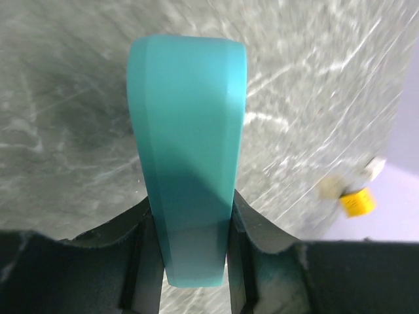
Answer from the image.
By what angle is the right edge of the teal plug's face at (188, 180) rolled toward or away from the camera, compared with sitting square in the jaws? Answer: 4 degrees away
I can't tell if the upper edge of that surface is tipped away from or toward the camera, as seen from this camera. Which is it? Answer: Toward
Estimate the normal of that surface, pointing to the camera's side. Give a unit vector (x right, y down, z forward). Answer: (0.06, 0.64, -0.77)
